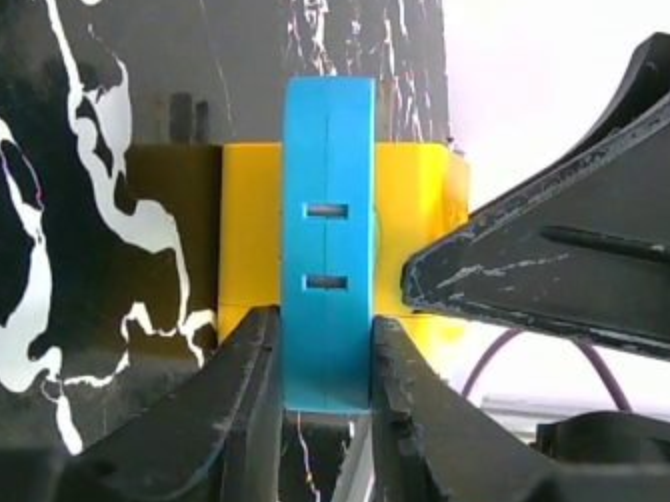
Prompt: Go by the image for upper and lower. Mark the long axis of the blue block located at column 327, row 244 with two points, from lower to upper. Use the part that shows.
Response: column 328, row 413 and column 326, row 76

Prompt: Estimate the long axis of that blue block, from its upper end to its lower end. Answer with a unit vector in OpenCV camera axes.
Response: x=0.01, y=1.00, z=0.00

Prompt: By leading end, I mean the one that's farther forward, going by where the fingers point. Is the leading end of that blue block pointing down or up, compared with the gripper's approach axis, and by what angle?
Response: up by 39°

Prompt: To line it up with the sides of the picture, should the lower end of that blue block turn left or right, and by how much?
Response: 0°

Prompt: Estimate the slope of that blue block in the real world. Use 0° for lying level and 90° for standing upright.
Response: 3°

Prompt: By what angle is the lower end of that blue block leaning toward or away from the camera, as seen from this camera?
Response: toward the camera by 1°

